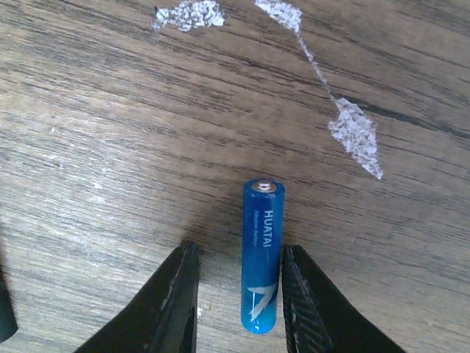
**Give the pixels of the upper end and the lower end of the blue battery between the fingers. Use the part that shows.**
(265, 179) and (257, 333)

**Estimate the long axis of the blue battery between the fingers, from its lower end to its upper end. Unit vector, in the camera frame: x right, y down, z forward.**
(0.03, -0.93, -0.36)

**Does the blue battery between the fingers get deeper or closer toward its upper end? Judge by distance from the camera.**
closer

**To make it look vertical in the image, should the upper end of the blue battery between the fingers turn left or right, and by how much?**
turn it left by 3°

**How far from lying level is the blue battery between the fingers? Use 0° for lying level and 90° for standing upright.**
2°

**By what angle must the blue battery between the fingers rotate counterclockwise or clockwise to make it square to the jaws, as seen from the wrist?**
turn it counterclockwise by 2°

